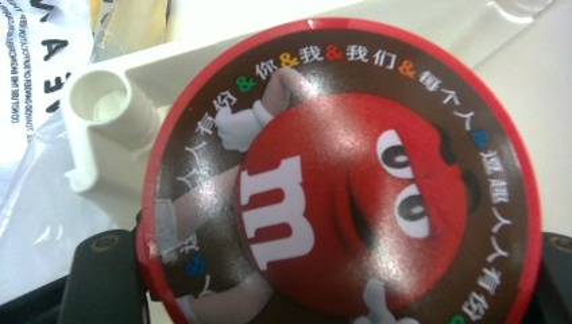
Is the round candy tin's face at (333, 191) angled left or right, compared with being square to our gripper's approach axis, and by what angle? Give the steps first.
Normal (right, down, forward): (-0.01, -0.13, -0.99)
Fingers: (-0.01, -0.31, 0.95)
Result: 1 degree left
